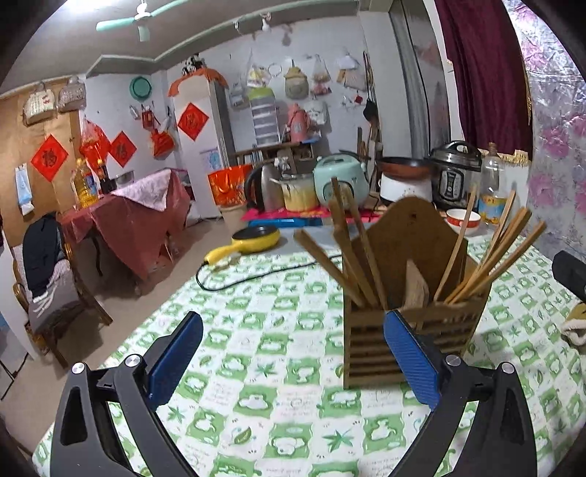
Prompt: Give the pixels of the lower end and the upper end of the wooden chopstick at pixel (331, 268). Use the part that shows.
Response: (365, 306) and (296, 230)

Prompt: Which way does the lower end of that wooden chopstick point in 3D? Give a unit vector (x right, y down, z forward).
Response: x=0.61, y=0.63, z=0.48

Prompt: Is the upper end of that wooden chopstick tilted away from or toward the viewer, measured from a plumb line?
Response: toward the viewer

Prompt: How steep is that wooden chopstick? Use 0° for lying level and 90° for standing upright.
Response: 56°

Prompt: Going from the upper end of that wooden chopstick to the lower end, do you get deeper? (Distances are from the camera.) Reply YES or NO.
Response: YES

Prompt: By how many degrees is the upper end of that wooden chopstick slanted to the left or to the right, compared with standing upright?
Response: 30° to the left

